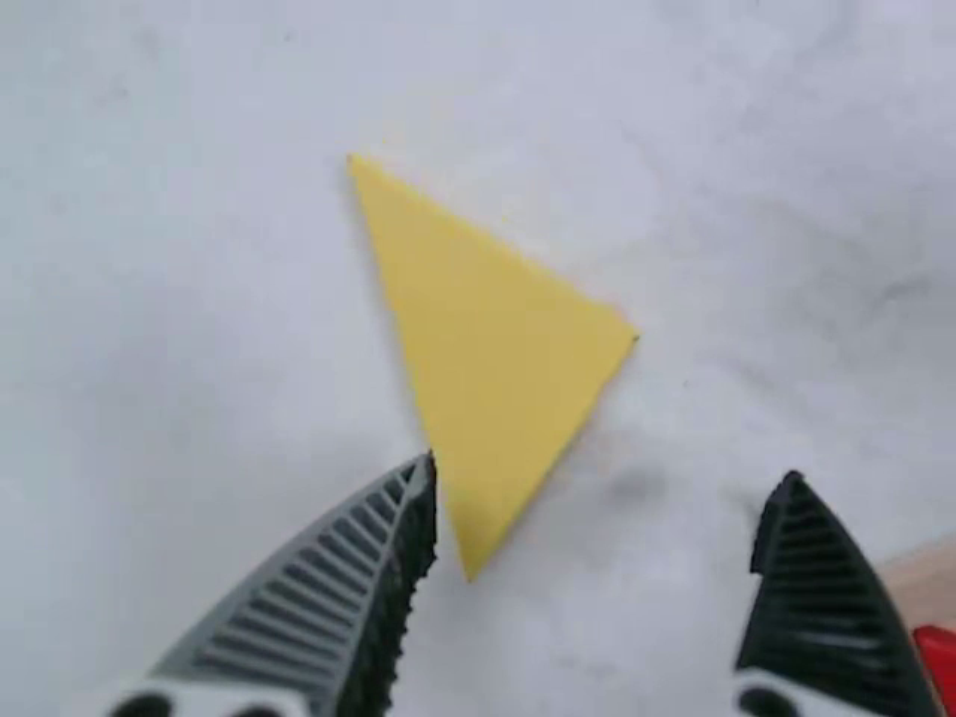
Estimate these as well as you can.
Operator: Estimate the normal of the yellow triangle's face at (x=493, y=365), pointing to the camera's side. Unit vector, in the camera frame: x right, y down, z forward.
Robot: (-0.18, 0.21, -0.96)
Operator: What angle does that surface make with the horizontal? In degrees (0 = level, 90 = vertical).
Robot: 1 degree
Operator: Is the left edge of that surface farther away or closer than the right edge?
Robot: farther away
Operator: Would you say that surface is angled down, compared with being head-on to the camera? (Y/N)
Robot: Y
